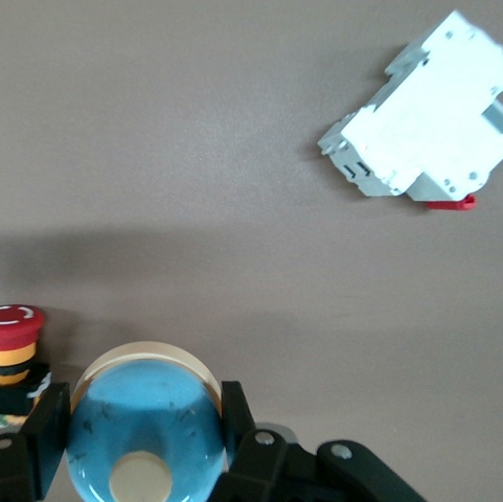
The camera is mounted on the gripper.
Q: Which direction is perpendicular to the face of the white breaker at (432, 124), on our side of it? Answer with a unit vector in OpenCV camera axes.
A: (0.16, 0.12, -0.98)
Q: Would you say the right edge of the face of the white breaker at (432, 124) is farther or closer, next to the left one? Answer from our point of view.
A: Farther
